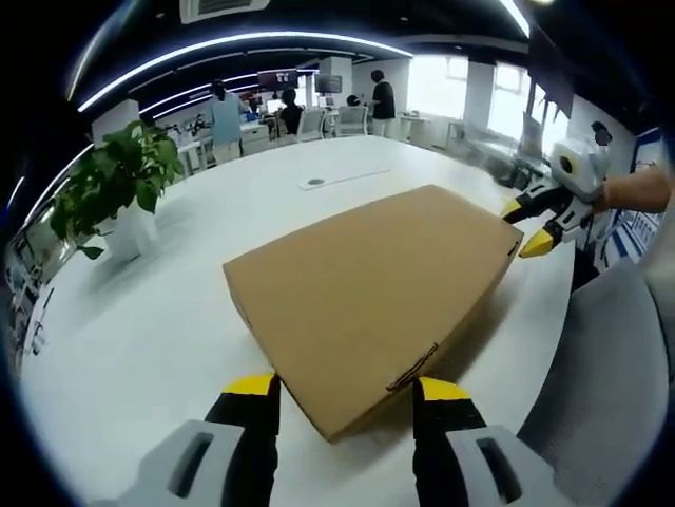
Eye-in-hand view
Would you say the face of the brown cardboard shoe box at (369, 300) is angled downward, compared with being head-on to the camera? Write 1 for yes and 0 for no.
0
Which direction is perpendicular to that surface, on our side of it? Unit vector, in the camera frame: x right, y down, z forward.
[-0.02, -0.77, -0.63]
